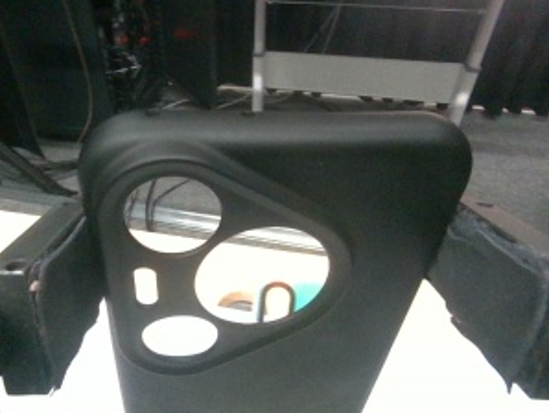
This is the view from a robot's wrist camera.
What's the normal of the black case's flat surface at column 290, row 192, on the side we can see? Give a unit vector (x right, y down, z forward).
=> x=0.17, y=0.46, z=-0.87
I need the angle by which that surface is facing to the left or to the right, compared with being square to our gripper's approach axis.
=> 4 deg to the right
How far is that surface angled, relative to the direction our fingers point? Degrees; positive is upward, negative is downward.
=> -7
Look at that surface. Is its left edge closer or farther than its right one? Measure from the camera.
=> closer
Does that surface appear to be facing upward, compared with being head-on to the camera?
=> no
